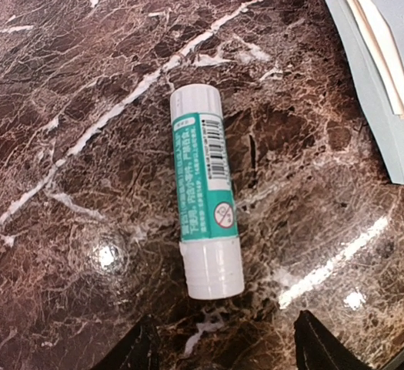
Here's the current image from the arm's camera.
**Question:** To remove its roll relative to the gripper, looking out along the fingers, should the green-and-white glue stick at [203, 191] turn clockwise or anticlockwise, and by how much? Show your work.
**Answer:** Ends: upper [193, 84]; lower [216, 298]
Axis, lower to upper (right, down, forward): [-0.10, -0.98, 0.17]
Fingers: [0.07, -0.40, 0.91]
Result: Turn it 7 degrees clockwise

